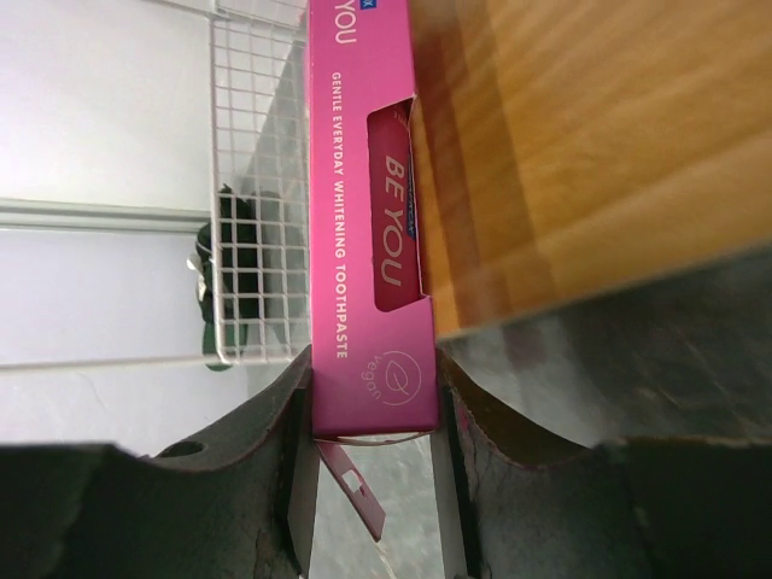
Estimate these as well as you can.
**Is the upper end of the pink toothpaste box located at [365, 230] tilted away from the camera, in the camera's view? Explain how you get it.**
Ends: upper [357, 0]; lower [373, 438]
Axis, lower to upper (right, down, forward): (-0.05, -0.96, 0.27)
Result: Yes

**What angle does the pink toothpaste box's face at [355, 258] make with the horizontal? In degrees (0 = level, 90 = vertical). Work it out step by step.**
Normal (right, down, forward): (-0.03, -0.27, -0.96)
Up: (-0.88, 0.00, -0.47)
Result: 61 deg

